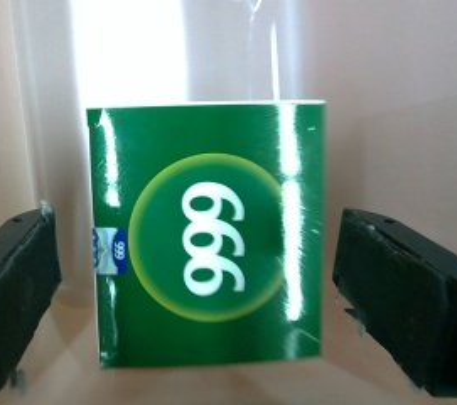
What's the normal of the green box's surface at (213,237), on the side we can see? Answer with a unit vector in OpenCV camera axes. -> x=0.21, y=0.09, z=-0.97
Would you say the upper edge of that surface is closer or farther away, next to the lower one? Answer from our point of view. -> closer
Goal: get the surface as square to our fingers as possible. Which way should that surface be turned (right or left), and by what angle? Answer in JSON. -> {"turn": "left", "degrees": 2}
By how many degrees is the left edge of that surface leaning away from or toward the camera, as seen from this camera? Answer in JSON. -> {"direction": "toward", "degrees": 10}
